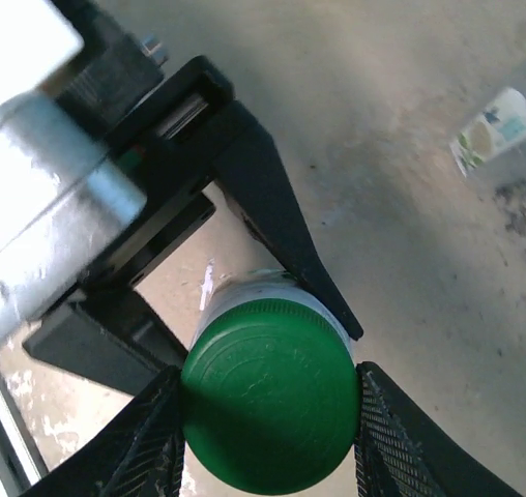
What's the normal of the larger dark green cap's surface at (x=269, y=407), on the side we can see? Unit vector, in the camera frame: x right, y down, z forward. [-0.07, 0.05, -1.00]
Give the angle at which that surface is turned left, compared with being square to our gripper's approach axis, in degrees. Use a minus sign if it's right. 3
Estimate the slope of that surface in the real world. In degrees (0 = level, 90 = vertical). 14 degrees
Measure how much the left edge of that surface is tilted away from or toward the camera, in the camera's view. 3 degrees away from the camera
